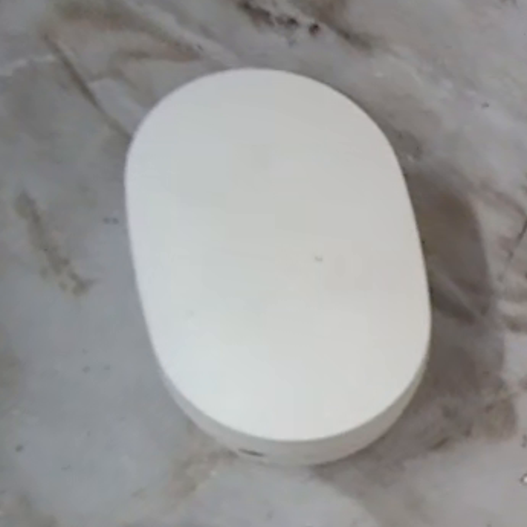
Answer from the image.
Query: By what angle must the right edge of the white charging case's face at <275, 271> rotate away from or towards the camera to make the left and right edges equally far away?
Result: turn it 2 degrees away from the camera
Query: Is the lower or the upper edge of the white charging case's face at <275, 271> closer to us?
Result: lower
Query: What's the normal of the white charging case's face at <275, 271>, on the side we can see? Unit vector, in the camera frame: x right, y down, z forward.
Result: x=-0.04, y=-0.38, z=-0.93
